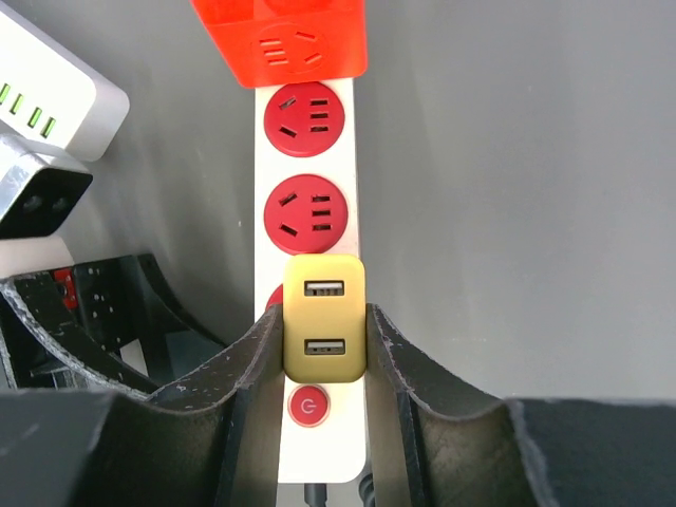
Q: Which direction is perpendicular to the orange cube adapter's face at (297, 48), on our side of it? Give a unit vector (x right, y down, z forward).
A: (0.09, 0.92, -0.38)
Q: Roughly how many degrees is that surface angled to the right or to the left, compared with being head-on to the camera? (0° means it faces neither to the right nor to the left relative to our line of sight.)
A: 3° right
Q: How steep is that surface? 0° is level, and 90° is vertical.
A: 62°
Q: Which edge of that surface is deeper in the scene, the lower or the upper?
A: lower
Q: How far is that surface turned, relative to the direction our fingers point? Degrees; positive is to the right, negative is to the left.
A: 6
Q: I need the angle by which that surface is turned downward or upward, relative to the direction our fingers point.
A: 18° down
